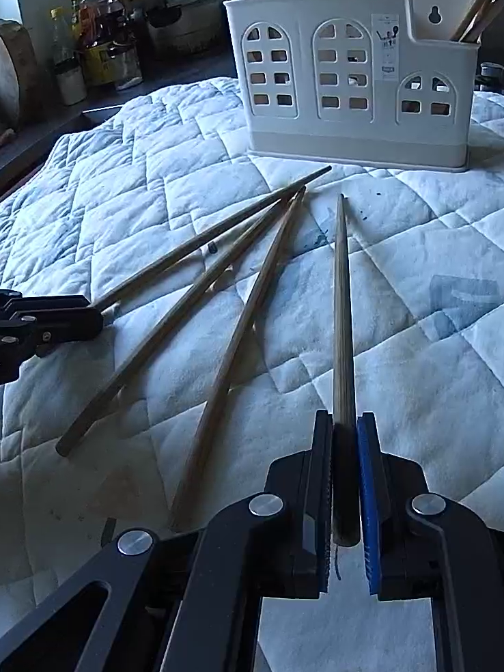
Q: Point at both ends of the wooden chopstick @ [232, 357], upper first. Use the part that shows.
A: [303, 187] and [172, 530]
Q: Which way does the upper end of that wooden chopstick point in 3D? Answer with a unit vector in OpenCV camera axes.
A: (0.29, -0.77, 0.57)
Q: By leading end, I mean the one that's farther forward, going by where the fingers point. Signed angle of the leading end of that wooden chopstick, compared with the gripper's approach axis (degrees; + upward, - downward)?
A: 34
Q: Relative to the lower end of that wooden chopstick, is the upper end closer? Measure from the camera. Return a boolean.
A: False
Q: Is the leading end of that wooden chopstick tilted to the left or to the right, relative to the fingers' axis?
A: Right.
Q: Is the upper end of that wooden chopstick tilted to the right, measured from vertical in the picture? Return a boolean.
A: True
